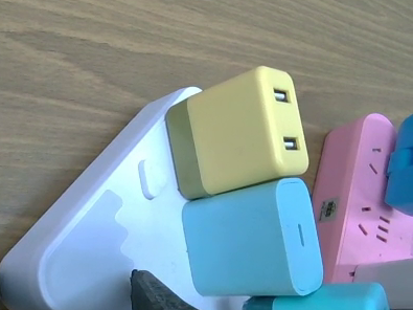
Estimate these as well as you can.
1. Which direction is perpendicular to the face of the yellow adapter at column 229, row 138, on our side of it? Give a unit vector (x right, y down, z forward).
x=-0.52, y=-0.08, z=-0.85
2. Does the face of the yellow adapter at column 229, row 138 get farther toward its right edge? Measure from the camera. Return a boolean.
false
